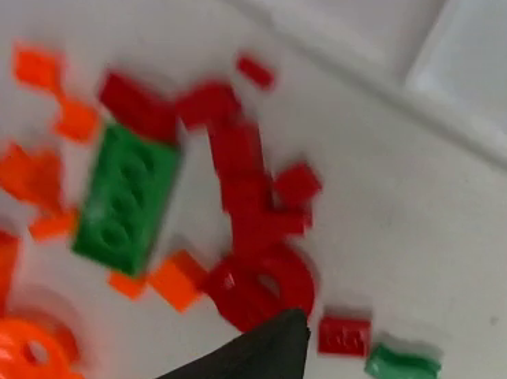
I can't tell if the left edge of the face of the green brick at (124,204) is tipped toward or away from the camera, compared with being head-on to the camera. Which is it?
Away from the camera

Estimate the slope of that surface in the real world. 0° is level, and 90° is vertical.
5°

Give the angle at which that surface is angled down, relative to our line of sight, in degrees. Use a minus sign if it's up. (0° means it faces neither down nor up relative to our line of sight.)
14

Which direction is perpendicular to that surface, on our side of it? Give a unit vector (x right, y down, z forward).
[-0.26, 0.19, -0.95]

